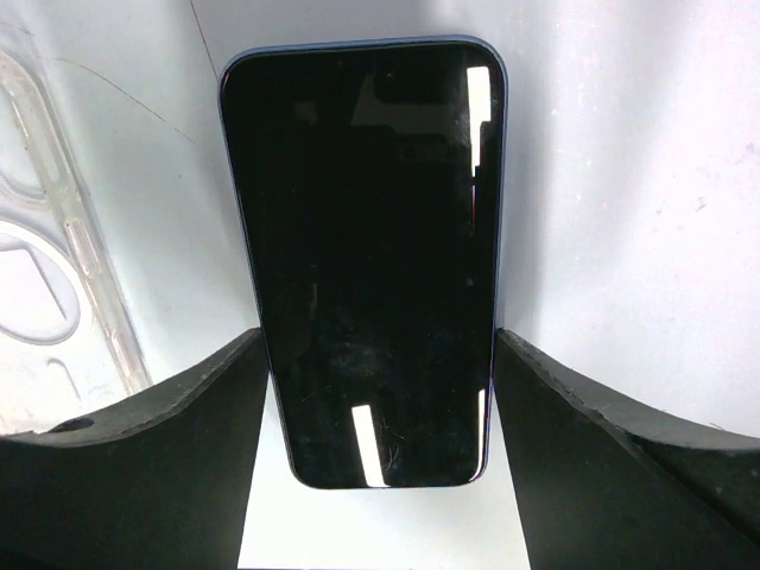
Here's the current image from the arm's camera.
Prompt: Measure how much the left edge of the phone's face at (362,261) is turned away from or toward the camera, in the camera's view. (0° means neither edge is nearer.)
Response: 6 degrees away from the camera

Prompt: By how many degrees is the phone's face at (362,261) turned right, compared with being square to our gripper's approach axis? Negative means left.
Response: -4

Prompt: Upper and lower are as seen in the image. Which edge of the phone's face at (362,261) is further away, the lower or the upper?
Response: the lower edge

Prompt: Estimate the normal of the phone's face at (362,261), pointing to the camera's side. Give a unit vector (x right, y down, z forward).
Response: [-0.06, 0.38, -0.92]

